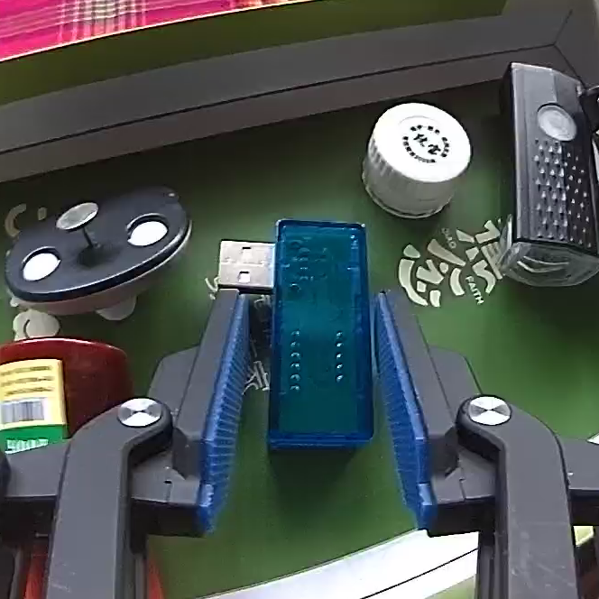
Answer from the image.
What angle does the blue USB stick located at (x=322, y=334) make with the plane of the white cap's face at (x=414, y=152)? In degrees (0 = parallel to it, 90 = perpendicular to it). 1 degree
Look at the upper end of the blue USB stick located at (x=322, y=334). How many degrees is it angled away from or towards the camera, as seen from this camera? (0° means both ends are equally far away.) 17 degrees away from the camera
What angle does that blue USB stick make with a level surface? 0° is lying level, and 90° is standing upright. 3 degrees
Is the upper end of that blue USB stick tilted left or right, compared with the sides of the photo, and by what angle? 1 degree left
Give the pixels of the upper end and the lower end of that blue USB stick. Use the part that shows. (x=320, y=220) and (x=323, y=448)
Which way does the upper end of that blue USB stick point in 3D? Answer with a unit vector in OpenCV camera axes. (0.00, -0.94, 0.34)
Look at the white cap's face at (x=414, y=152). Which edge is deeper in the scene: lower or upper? the upper edge
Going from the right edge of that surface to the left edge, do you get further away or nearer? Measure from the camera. nearer
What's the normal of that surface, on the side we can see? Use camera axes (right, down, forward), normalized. (0.08, -0.35, -0.93)
